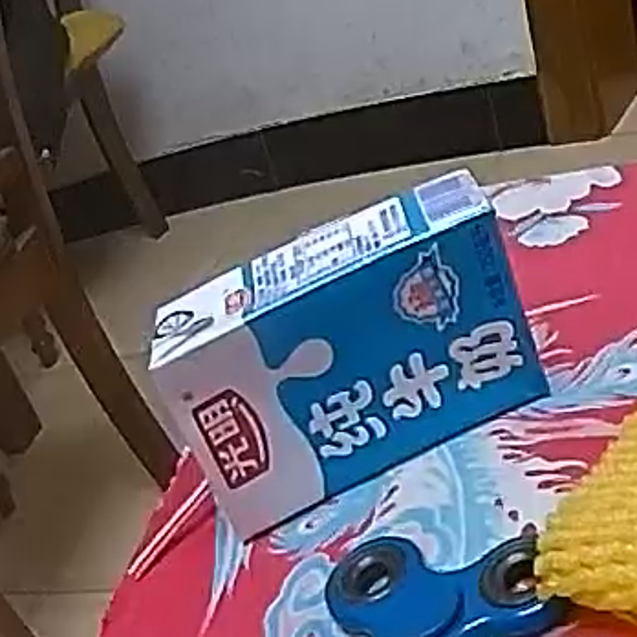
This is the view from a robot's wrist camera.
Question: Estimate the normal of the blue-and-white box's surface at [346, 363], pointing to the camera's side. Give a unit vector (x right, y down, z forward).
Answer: x=0.10, y=0.41, z=-0.91

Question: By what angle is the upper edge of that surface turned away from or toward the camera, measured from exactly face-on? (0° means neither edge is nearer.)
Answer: 26° toward the camera

